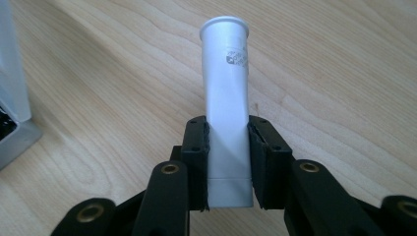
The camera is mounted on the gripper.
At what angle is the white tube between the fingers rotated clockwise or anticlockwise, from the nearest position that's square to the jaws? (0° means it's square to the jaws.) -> 2° anticlockwise.
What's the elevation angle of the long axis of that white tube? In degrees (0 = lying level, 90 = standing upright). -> 17°.
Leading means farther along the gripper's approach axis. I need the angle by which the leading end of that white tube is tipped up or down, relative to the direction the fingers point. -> 72° up.
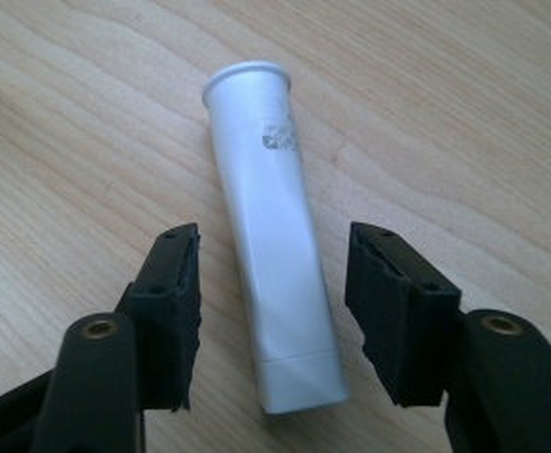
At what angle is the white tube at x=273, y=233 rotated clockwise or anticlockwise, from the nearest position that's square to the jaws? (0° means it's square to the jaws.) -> 13° anticlockwise.
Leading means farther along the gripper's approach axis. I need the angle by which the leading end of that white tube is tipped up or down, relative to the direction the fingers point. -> 59° up.
